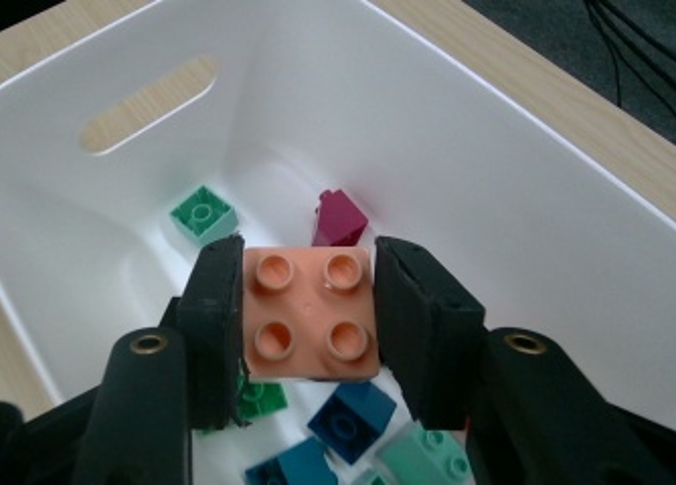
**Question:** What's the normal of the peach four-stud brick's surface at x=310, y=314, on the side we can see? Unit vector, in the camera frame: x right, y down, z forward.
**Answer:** [0.16, -0.37, -0.91]

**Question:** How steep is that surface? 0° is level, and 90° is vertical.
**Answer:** 4 deg

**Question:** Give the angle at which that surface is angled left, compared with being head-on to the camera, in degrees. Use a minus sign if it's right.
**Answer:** -6

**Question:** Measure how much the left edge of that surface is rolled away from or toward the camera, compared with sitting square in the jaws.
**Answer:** 1 deg toward

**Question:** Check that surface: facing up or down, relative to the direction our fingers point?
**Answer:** up

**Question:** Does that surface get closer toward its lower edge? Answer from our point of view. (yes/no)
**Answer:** yes

